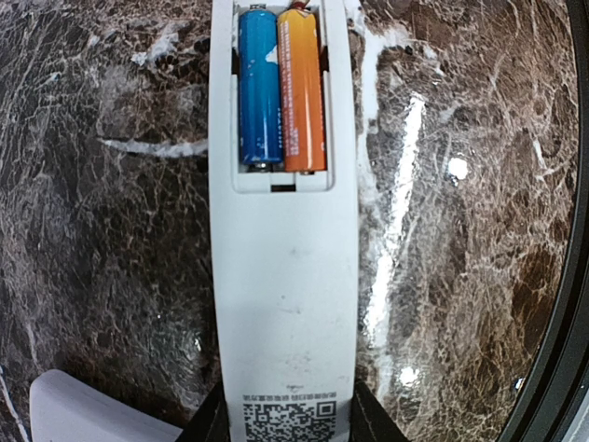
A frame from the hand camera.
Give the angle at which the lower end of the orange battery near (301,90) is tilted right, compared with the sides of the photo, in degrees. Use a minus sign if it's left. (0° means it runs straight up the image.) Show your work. Ends: lower (305,171); upper (295,8)
Result: 3
